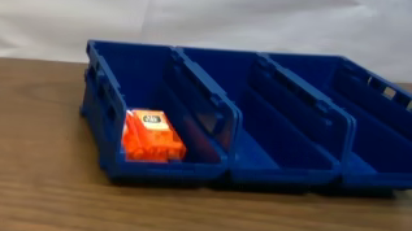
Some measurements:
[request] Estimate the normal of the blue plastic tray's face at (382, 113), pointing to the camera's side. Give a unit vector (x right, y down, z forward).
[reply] x=-0.84, y=-0.09, z=-0.53
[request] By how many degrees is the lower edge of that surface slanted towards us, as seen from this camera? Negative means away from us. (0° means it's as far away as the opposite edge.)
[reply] 7
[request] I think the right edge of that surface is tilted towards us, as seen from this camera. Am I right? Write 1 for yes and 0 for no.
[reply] 1
